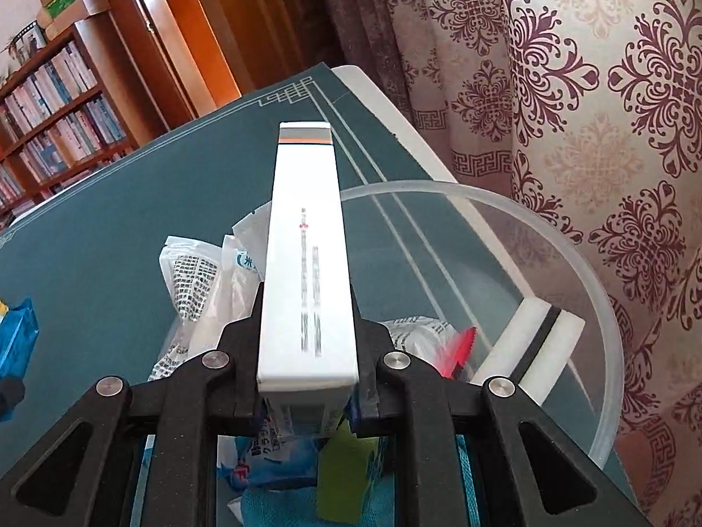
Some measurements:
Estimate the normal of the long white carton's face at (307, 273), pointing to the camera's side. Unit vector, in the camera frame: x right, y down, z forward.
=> x=0.08, y=-0.58, z=-0.81
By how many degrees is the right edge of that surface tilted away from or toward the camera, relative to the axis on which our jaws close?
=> Toward by 2°
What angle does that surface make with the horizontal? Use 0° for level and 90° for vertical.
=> 18°
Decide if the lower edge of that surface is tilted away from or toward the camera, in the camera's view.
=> Toward
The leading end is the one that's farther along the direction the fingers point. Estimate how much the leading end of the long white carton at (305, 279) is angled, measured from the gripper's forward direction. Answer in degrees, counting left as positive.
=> 1
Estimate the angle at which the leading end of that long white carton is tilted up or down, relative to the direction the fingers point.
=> Up by 30°
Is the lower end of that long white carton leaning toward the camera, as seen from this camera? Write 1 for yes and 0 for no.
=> 1
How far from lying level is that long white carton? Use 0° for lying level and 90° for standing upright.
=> 5°
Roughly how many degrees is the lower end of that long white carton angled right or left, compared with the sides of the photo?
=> Right by 1°
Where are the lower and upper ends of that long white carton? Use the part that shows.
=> (309, 434) and (302, 122)
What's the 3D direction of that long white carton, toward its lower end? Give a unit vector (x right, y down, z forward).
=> x=0.10, y=0.82, z=-0.56
